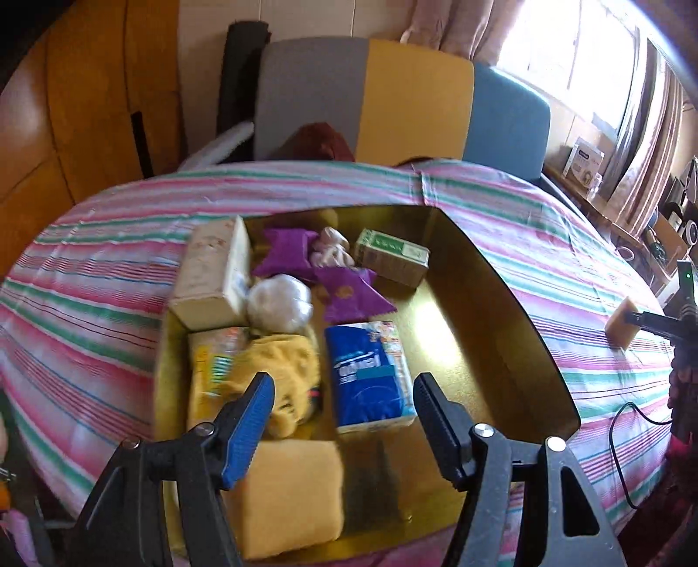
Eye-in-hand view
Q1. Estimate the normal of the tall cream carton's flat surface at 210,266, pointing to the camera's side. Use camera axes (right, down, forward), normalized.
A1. [0.02, -0.63, -0.77]

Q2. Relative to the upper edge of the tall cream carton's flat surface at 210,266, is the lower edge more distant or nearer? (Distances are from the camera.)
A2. nearer

